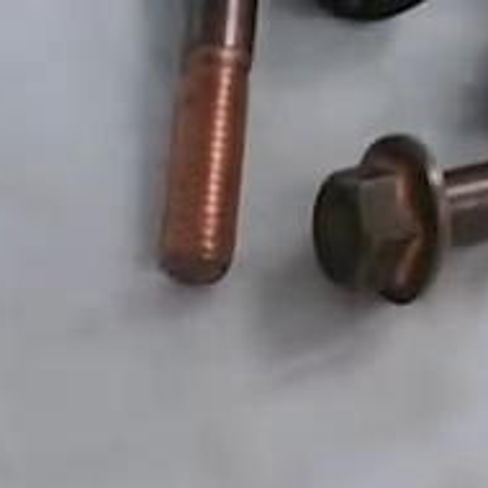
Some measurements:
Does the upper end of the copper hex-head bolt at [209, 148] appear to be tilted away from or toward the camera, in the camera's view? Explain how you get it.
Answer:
Ends: upper [226, 0]; lower [192, 284]
Axis, lower to upper (right, down, forward): (0.06, -0.88, 0.48)
Result: Away.
